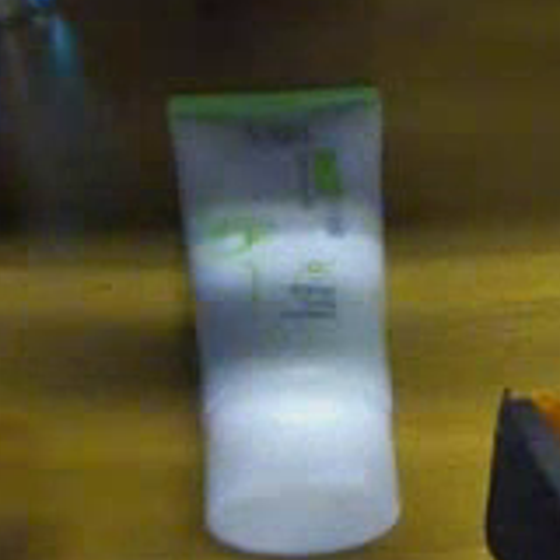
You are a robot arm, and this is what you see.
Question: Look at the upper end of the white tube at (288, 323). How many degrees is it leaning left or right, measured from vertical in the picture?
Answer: 6 degrees left.

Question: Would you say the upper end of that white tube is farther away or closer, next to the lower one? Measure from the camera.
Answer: Farther away.

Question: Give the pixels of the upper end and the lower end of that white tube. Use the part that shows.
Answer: (262, 91) and (312, 553)

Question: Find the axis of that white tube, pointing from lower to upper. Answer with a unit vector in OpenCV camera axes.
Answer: x=-0.07, y=-0.78, z=0.62

